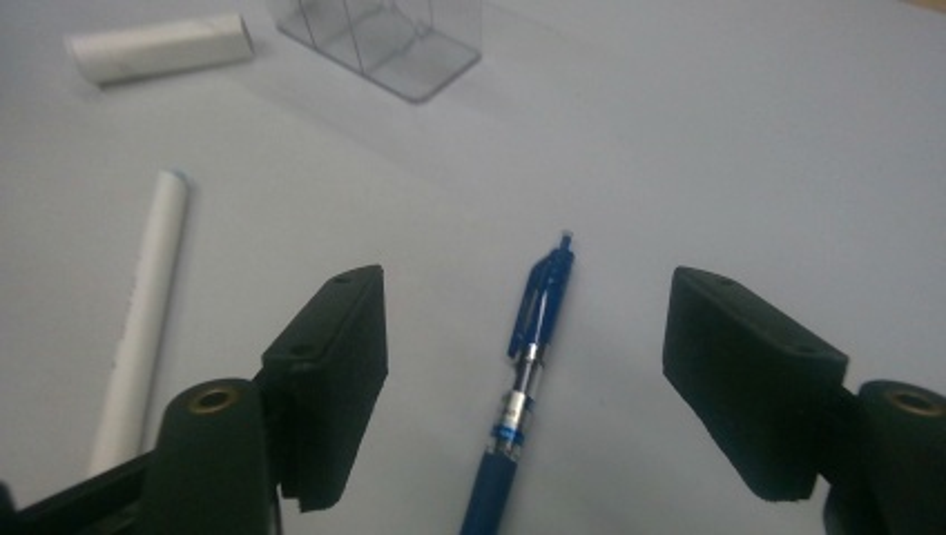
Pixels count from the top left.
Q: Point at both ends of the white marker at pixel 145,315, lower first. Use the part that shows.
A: 110,473 and 177,174
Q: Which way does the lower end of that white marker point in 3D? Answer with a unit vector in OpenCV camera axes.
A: [0.17, 0.83, -0.54]
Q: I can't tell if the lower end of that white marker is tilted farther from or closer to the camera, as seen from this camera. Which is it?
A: closer
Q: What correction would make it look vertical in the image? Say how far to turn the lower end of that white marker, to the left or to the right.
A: turn it 13 deg right
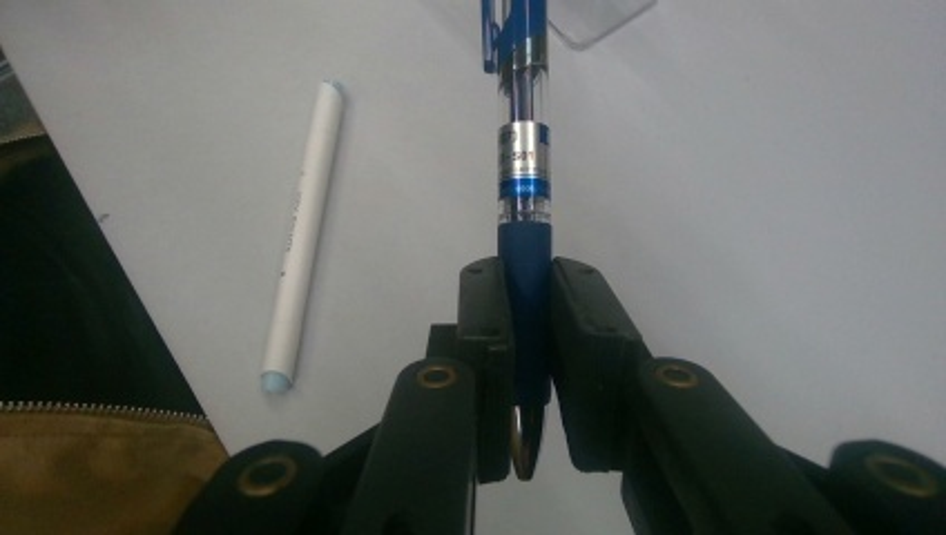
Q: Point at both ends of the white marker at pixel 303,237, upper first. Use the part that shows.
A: 334,83 and 273,392
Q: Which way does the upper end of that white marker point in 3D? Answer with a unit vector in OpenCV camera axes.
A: [0.09, -0.96, 0.27]
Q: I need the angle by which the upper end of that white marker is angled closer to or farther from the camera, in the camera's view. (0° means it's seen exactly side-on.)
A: 18 deg farther
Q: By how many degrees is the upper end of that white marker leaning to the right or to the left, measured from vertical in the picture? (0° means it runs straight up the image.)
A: 11 deg right
